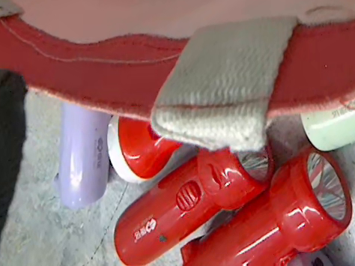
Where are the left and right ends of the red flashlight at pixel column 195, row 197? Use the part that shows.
column 113, row 239 and column 270, row 158
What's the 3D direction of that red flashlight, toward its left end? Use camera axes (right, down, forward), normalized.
(-0.74, 0.32, 0.59)
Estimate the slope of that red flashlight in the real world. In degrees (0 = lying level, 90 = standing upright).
0 degrees
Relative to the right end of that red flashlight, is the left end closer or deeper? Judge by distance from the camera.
Deeper
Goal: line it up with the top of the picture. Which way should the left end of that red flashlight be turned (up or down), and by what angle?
Turn it 27 degrees up
